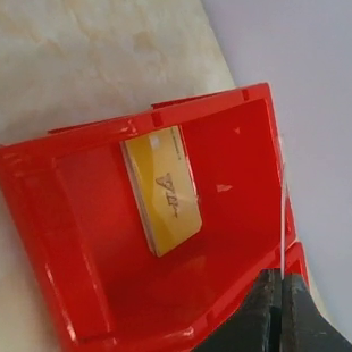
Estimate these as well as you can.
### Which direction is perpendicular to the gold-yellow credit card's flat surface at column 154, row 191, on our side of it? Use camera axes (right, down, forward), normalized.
x=0.75, y=-0.03, z=-0.66

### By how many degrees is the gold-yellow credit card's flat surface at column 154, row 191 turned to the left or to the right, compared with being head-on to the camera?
To the right by 46 degrees

